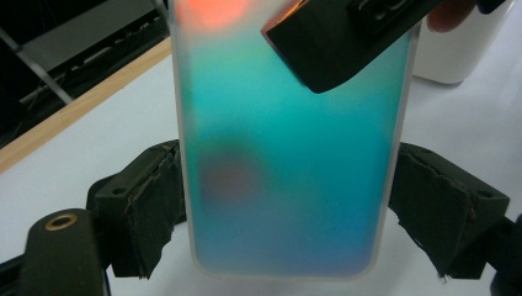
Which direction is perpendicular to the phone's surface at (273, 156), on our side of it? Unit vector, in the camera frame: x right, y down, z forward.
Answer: (-0.04, 0.33, -0.94)
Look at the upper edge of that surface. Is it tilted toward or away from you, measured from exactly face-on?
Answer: toward
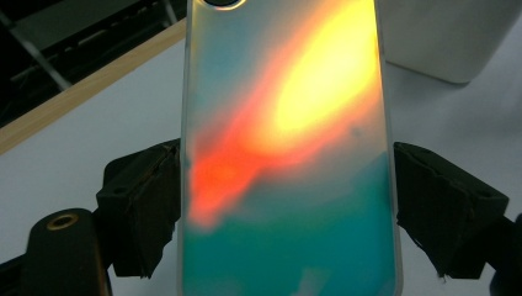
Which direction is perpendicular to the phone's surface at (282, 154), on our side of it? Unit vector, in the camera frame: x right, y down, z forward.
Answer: (0.05, -0.13, -0.99)
